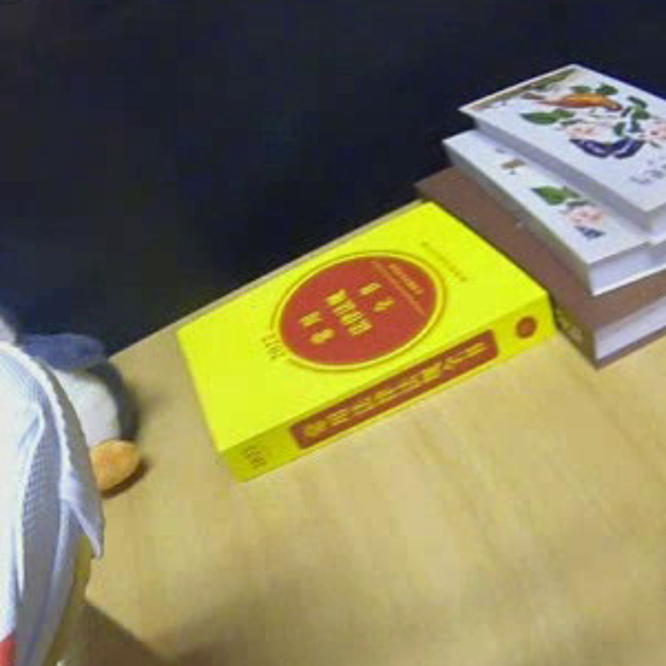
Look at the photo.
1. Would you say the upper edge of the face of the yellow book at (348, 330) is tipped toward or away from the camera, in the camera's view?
away from the camera
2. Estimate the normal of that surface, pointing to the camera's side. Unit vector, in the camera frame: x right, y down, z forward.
x=-0.35, y=-0.72, z=-0.60
